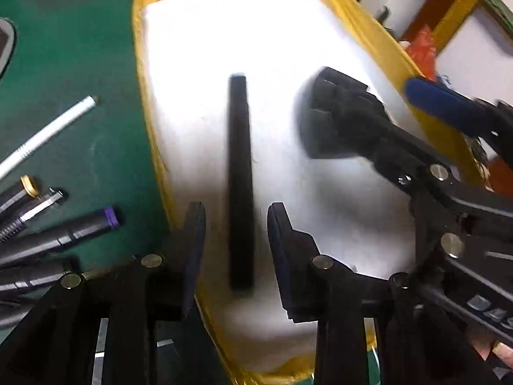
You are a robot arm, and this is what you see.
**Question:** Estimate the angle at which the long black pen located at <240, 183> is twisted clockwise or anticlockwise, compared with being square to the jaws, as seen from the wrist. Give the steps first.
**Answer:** Ends: upper <236, 74>; lower <243, 292>
Axis, lower to upper (right, down, forward): (-0.05, -0.96, 0.27)
Fingers: (-0.09, -0.45, 0.89)
Result: Anticlockwise by 2°

